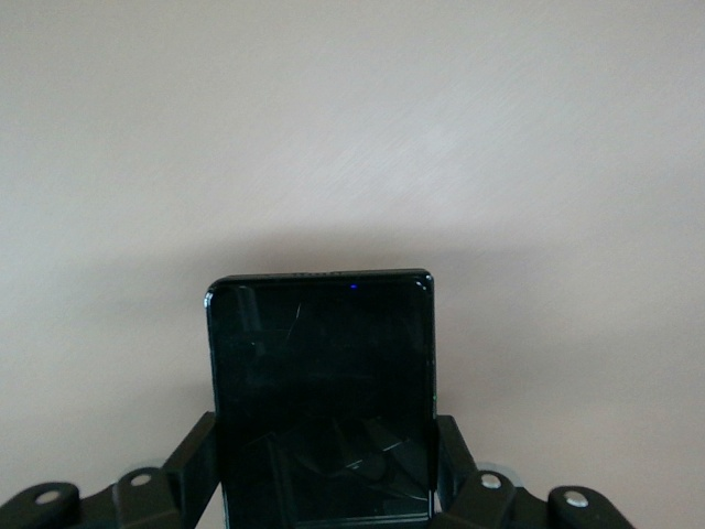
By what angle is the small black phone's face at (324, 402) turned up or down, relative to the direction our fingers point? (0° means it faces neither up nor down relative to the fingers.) Down by 1°
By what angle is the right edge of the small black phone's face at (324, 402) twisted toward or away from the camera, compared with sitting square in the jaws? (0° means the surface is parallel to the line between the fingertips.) Away by 1°
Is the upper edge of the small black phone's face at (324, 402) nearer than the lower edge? Yep
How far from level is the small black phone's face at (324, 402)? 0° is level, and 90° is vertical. 1°
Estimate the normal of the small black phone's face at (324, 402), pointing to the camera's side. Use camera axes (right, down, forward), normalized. [0.00, 0.09, -1.00]
